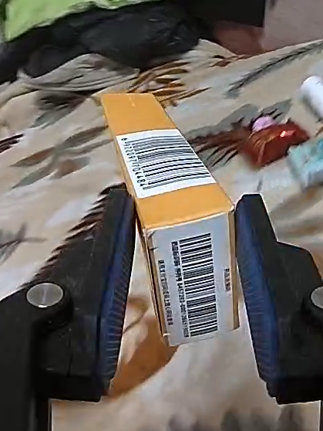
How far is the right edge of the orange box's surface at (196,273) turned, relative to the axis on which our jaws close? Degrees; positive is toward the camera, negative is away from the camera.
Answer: -12
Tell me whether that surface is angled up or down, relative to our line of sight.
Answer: Down
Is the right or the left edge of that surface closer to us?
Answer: Left
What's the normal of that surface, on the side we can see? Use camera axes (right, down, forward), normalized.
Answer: (0.17, 0.50, -0.85)
